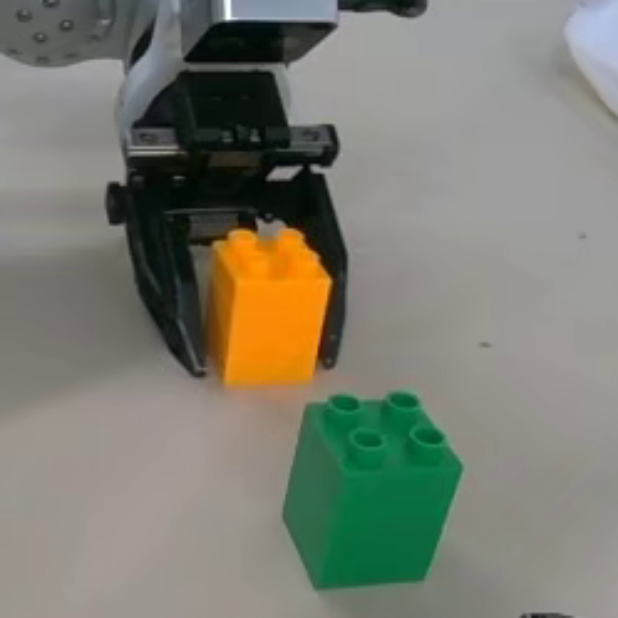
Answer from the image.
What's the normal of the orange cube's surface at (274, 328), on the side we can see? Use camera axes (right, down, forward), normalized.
x=0.30, y=0.44, z=-0.85
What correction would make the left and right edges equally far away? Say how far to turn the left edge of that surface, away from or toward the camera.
Turn it 18 degrees away from the camera.
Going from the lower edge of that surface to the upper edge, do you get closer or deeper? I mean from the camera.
Closer.
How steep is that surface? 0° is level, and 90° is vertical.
87 degrees.
